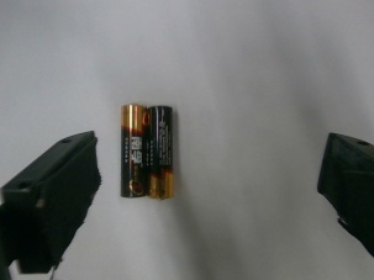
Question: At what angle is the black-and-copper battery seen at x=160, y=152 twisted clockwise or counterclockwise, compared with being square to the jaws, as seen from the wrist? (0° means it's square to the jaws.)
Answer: 2° counterclockwise

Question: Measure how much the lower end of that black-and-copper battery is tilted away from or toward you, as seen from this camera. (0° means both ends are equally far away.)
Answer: 0°

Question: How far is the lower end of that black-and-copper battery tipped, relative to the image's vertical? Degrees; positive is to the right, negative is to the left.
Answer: 1

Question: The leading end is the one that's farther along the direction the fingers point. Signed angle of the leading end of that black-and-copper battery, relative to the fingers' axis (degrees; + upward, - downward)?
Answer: 68

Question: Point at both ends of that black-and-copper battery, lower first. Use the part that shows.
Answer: x=161, y=199 and x=159, y=106

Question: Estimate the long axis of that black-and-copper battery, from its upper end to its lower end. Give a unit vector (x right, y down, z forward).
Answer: [0.03, 1.00, -0.04]

